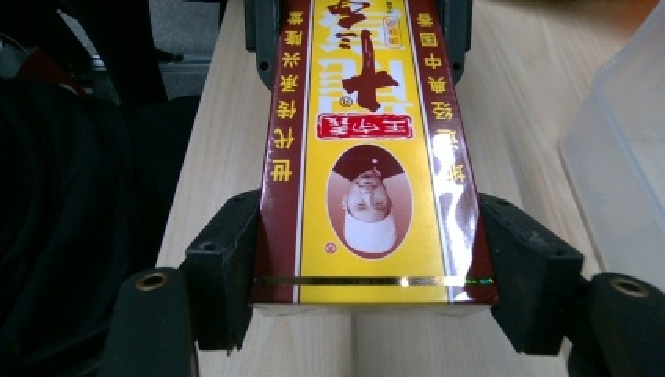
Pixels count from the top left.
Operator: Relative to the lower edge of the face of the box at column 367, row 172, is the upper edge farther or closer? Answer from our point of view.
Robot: farther
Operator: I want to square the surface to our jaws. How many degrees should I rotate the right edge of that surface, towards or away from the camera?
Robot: 0°
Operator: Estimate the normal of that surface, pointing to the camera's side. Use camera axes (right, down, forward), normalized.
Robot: [0.01, -0.40, -0.92]
